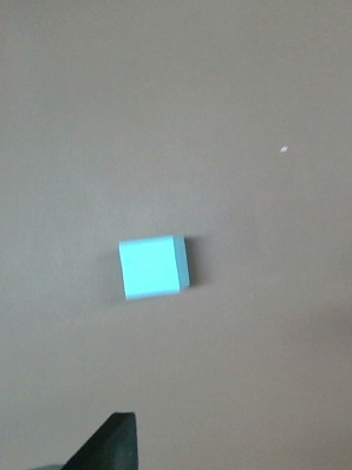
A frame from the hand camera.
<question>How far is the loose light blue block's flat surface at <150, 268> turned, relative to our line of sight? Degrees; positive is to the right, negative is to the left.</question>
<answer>-15</answer>
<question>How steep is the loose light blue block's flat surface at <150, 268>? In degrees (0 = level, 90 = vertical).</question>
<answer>1 degree</answer>
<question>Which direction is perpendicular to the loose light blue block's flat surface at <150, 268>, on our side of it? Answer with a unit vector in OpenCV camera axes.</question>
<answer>(-0.21, -0.02, -0.98)</answer>
